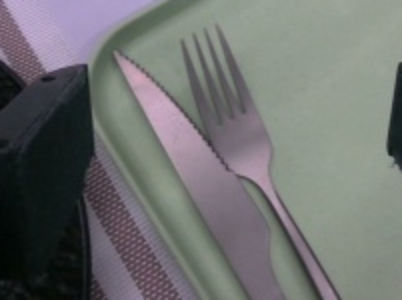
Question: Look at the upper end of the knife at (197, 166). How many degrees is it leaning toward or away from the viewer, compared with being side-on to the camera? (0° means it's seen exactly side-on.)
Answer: Away by 5°

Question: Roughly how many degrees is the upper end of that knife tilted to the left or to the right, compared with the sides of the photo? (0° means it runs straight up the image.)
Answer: Left by 33°

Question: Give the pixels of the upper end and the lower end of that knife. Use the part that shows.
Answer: (121, 48) and (282, 297)

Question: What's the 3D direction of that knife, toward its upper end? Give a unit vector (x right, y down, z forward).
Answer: (-0.55, -0.83, 0.11)

